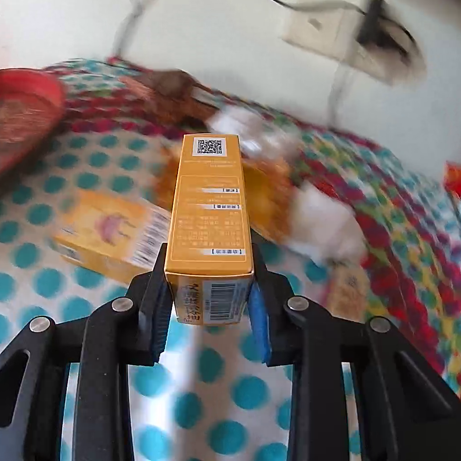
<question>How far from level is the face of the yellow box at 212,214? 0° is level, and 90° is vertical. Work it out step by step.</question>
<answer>Normal (right, down, forward): [0.07, -0.63, -0.77]
Up: [0.22, -0.61, -0.76]
Result: 8 deg</answer>
